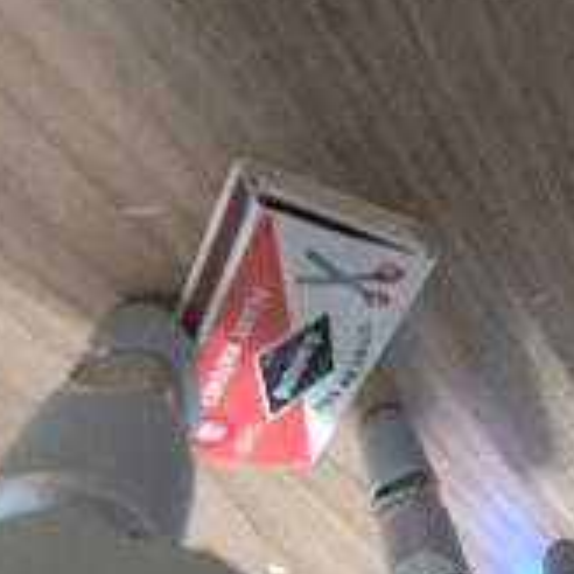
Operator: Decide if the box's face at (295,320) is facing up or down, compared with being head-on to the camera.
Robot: down
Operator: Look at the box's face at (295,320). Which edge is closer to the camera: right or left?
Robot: the left edge
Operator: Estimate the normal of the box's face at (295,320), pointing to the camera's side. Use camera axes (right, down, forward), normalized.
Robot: (0.19, 0.41, -0.89)
